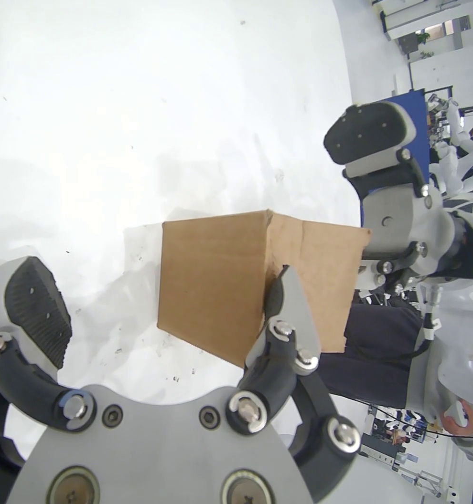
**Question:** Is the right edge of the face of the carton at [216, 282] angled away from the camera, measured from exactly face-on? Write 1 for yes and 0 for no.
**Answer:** 0

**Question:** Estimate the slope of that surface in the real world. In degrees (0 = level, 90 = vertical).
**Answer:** 90°.

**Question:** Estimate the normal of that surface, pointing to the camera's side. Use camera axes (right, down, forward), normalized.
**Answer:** [-0.55, -0.02, -0.83]

